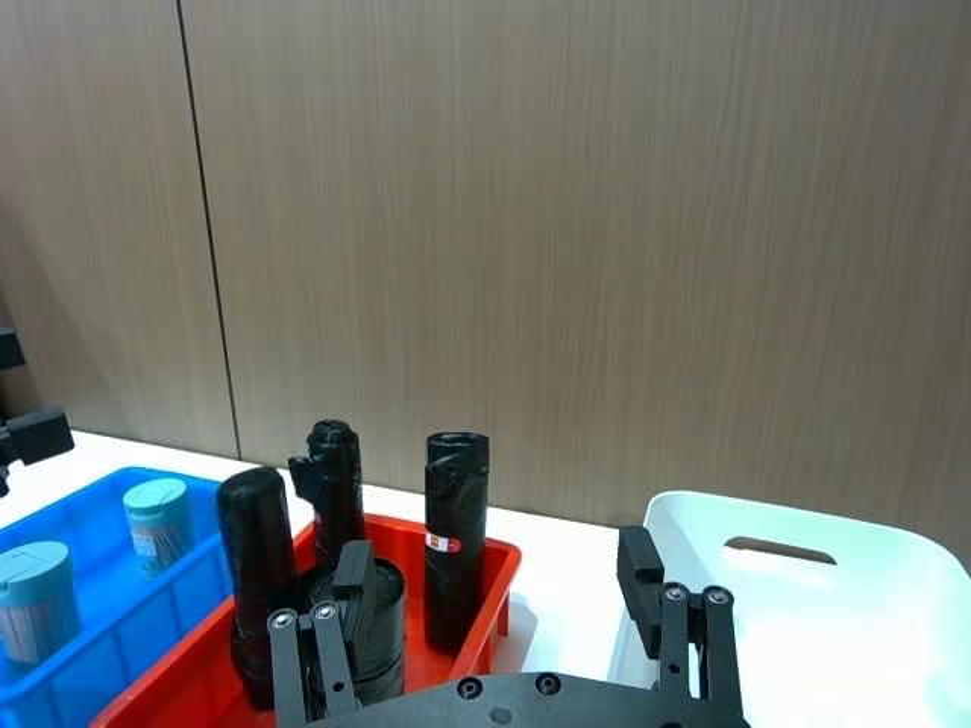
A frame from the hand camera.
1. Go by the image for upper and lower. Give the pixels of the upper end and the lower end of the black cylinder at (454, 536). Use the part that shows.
(460, 432) and (448, 651)
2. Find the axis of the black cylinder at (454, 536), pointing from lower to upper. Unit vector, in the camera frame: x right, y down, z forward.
[0.06, -0.98, -0.16]
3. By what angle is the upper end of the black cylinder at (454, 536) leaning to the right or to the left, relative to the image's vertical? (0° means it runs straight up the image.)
right by 3 deg
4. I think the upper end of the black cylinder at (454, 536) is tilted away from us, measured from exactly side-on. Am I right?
nope
